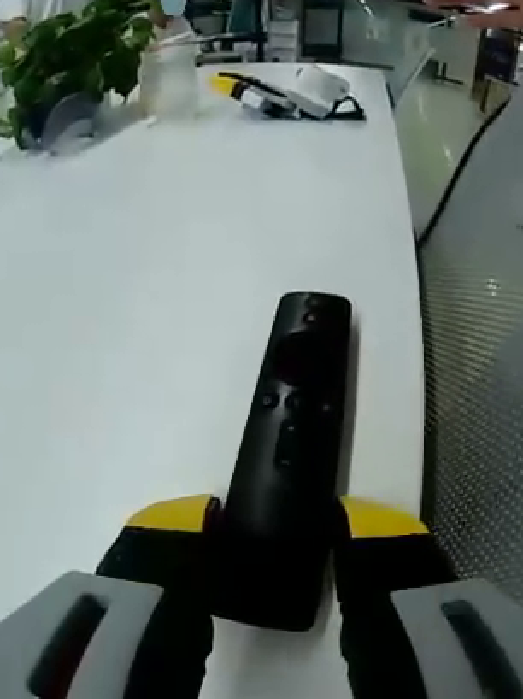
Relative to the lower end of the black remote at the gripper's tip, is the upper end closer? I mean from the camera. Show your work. Ends: upper (316,293); lower (255,625)
Axis, lower to upper (right, down, forward): [0.21, -0.84, 0.50]
Result: no
